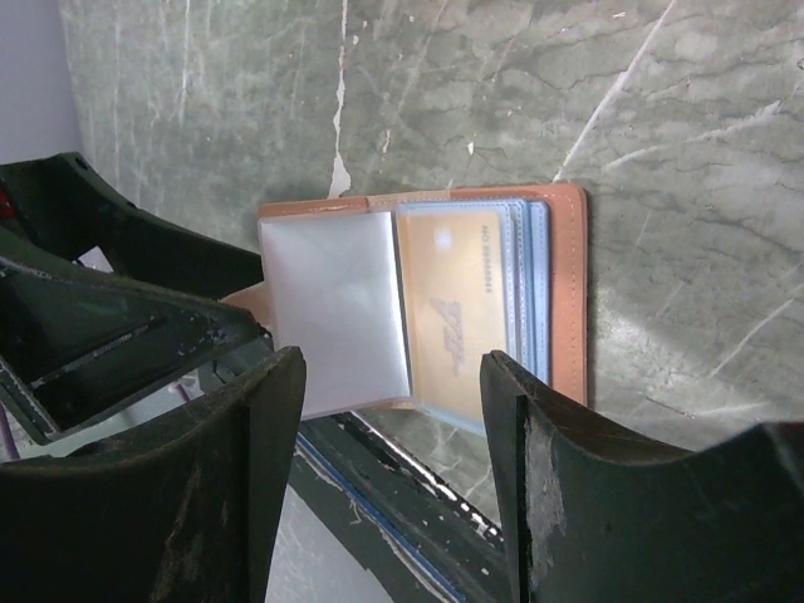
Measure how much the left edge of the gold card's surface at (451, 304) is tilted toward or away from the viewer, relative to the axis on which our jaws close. away by 45°
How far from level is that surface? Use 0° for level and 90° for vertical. 1°
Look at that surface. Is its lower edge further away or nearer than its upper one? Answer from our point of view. further away
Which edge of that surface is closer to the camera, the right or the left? right
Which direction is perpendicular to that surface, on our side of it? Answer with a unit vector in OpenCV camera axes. [-0.72, 0.23, -0.66]
